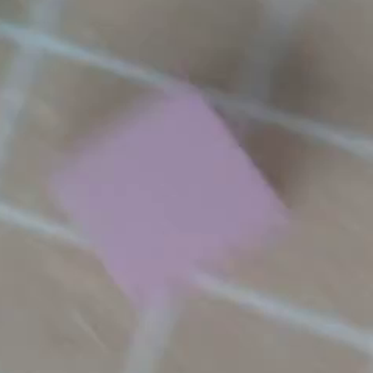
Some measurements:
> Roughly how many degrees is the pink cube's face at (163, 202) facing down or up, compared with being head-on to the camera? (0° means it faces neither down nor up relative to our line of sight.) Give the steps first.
Normal (right, down, forward): (-0.02, 0.10, -0.99)
Result: 6 deg down
